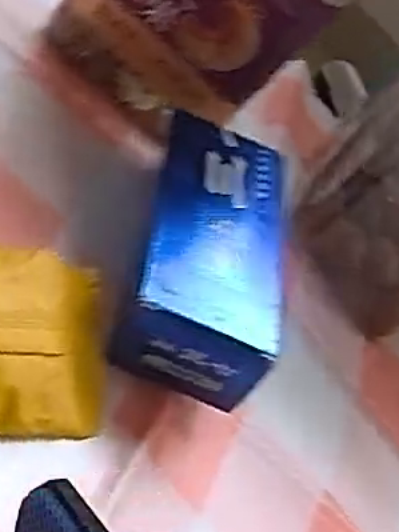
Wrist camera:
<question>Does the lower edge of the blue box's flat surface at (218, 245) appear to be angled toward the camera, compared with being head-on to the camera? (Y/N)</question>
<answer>Y</answer>
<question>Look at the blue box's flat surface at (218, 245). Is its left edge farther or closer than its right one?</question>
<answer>closer</answer>
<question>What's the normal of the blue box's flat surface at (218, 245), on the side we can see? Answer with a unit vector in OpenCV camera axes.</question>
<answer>[0.45, -0.56, -0.69]</answer>
